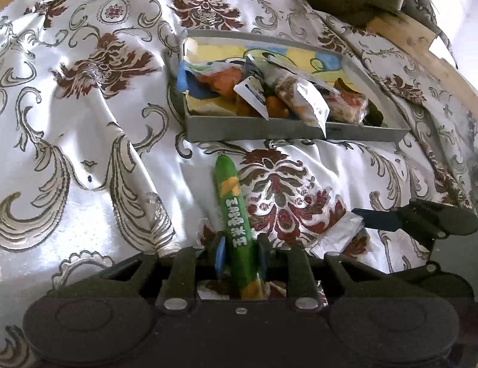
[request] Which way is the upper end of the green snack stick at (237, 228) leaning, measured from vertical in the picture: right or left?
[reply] left
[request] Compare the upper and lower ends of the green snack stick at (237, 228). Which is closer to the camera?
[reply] lower
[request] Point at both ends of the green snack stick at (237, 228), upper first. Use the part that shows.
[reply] (223, 155) and (251, 301)
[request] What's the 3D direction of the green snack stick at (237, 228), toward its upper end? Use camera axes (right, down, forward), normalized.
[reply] [-0.17, -0.77, 0.62]
